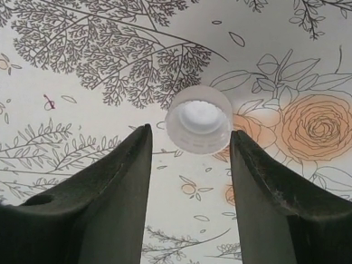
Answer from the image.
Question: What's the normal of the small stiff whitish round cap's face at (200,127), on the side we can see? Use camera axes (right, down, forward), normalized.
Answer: [-0.16, 0.18, -0.97]

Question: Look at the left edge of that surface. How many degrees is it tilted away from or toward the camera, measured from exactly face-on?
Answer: Away by 5°.

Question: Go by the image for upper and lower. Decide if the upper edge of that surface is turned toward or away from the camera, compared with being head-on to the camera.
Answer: Toward.

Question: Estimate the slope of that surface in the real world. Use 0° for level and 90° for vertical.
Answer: 26°.

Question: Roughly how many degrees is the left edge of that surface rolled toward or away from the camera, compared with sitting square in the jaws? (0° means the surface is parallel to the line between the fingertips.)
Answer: Away by 6°.

